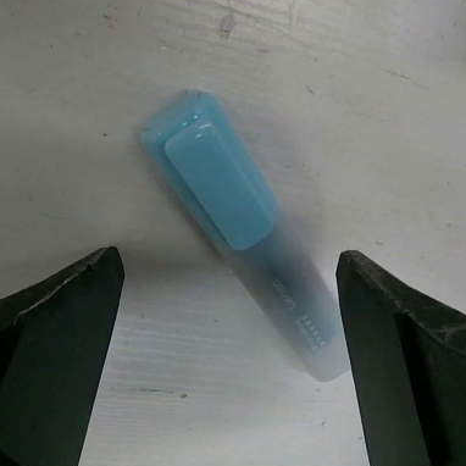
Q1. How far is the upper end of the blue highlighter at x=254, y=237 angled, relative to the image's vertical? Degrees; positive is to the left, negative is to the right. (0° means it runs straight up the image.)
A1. 33

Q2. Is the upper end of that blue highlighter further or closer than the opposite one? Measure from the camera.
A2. Closer

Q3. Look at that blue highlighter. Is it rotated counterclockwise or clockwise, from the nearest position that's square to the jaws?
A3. CCW

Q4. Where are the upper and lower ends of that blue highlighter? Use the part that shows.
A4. x=169, y=106 and x=342, y=373

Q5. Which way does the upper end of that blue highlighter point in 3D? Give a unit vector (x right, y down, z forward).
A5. x=-0.46, y=-0.67, z=-0.58

